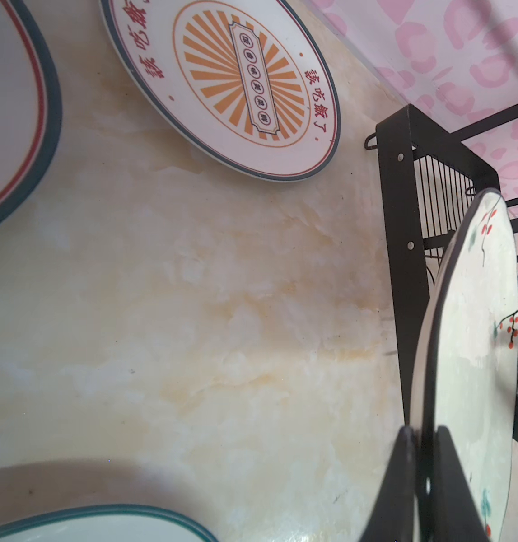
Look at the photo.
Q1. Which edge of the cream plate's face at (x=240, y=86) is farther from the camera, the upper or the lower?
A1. upper

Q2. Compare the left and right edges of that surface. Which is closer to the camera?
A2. left

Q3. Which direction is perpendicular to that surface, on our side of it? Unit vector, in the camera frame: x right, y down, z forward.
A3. x=0.43, y=-0.17, z=-0.88

